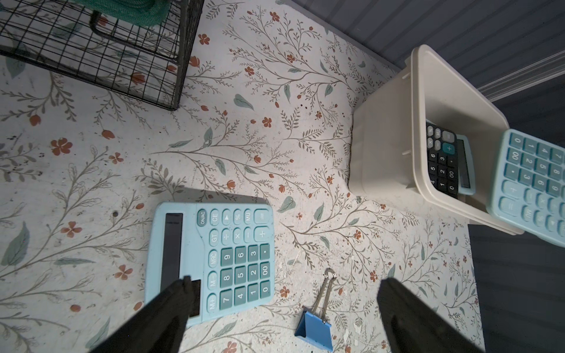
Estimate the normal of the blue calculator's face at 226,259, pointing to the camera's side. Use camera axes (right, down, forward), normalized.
[0.53, -0.19, -0.82]

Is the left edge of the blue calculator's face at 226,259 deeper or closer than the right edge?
Closer

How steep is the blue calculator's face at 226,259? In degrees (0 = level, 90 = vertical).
6°

